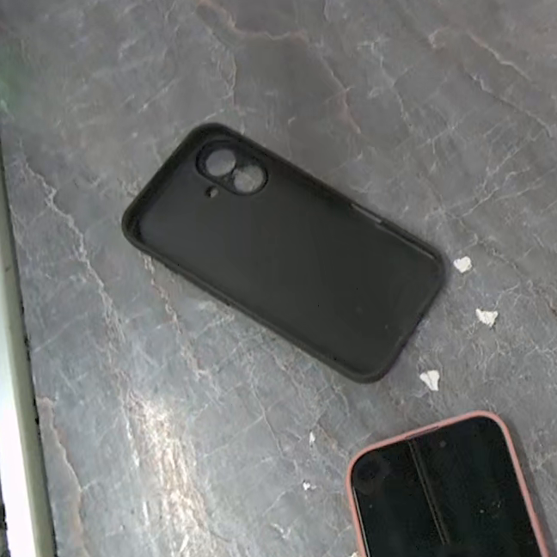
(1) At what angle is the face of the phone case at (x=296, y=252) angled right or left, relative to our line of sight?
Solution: 13 degrees left
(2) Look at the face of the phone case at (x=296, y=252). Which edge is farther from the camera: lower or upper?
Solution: The upper edge
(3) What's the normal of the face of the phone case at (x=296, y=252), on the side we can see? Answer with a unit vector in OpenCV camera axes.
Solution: x=-0.23, y=-0.43, z=-0.87
